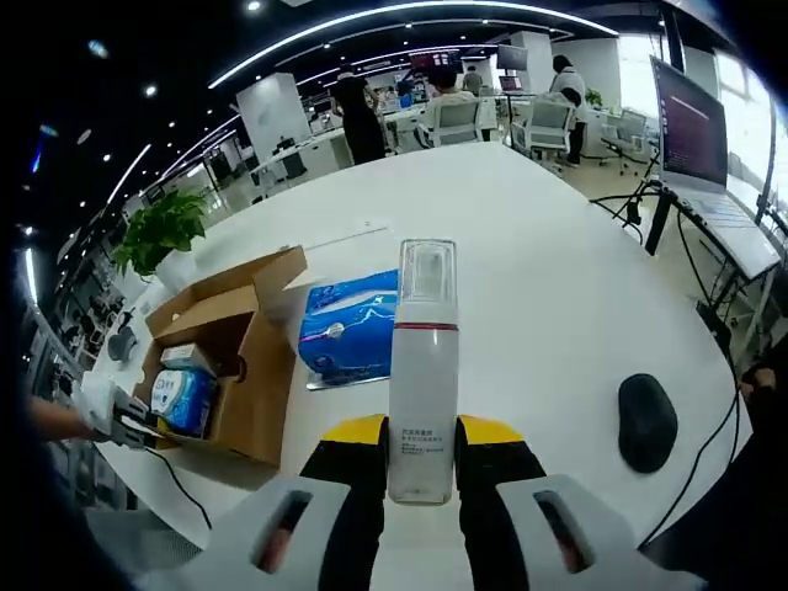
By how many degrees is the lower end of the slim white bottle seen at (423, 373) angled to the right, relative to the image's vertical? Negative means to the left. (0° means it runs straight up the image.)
-2
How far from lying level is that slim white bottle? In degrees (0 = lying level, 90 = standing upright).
27°.
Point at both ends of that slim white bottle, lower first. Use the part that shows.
(417, 504) and (428, 240)
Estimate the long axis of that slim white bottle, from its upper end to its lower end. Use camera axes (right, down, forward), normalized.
(-0.07, 0.95, -0.29)
